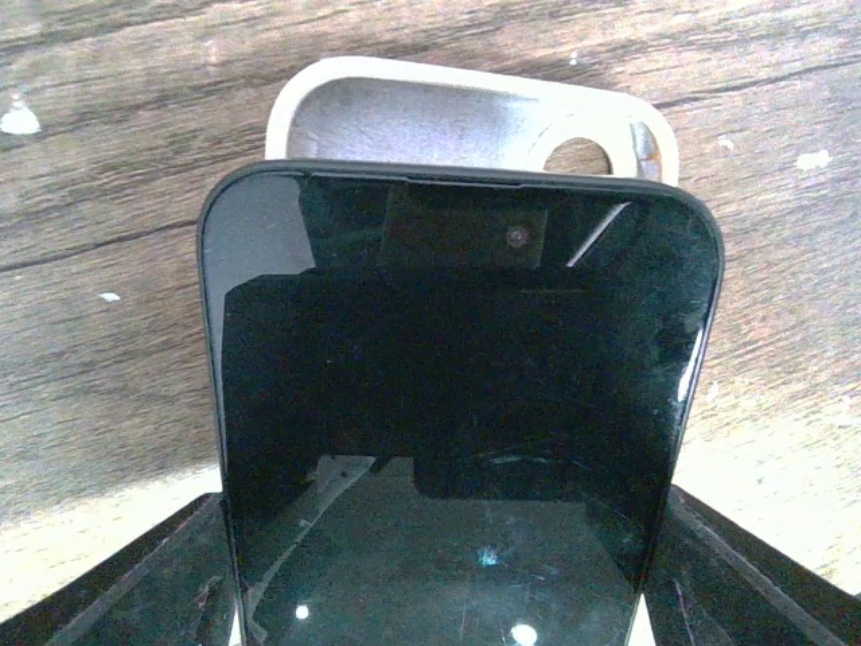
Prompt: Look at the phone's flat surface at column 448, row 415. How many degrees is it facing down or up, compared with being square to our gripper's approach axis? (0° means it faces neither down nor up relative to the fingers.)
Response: 6 degrees up

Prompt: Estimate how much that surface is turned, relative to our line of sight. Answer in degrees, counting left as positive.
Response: -4

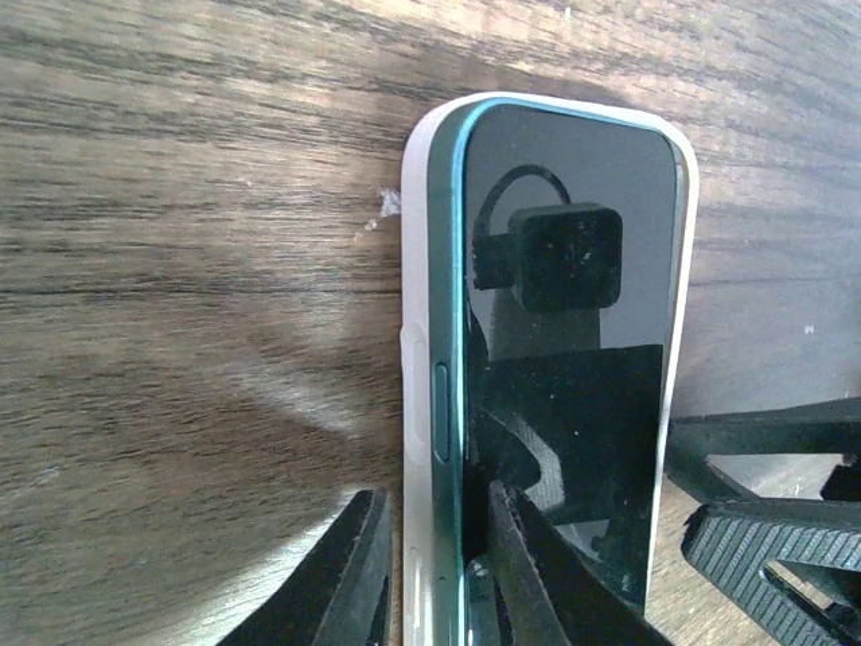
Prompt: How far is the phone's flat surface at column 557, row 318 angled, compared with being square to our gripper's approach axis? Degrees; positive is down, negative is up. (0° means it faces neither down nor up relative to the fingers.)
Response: -13

